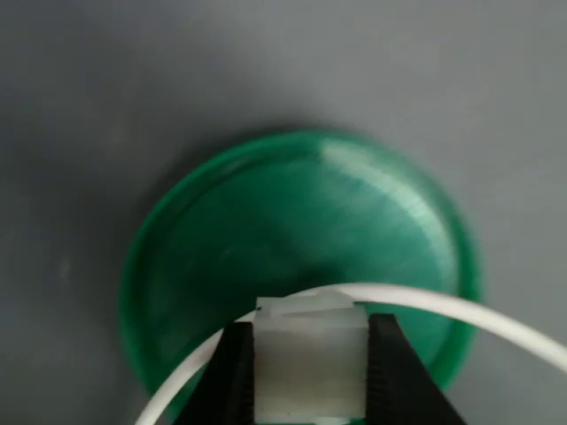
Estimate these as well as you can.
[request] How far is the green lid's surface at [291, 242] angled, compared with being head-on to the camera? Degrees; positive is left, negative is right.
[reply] -3
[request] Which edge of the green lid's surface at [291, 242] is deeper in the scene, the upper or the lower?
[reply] lower
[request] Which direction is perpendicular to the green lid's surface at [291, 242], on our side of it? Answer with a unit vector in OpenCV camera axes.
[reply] [0.03, 0.31, -0.95]
